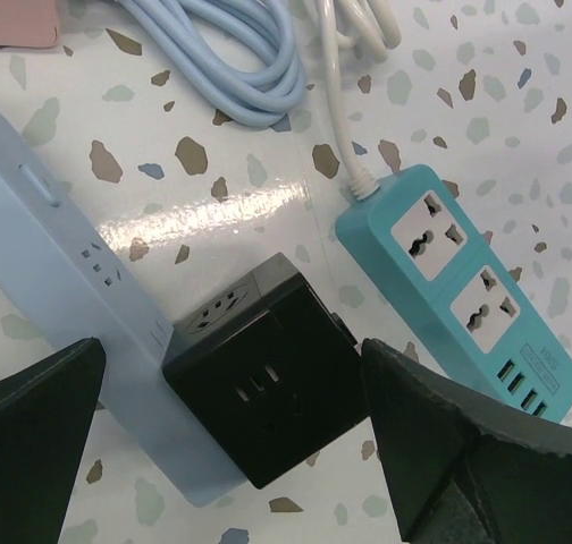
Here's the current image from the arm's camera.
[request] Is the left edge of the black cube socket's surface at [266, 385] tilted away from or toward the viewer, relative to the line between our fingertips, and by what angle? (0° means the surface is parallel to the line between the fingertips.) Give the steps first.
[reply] Normal (right, down, forward): (0.14, 0.20, -0.97)
Line between the fingertips: (1.00, 0.01, 0.09)
Result: 3° toward
